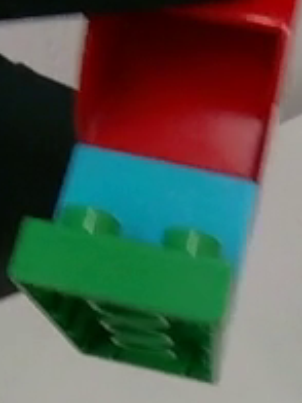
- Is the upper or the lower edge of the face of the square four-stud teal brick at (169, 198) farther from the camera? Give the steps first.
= Normal (right, down, forward): x=-0.07, y=-0.42, z=-0.91
Result: The upper edge
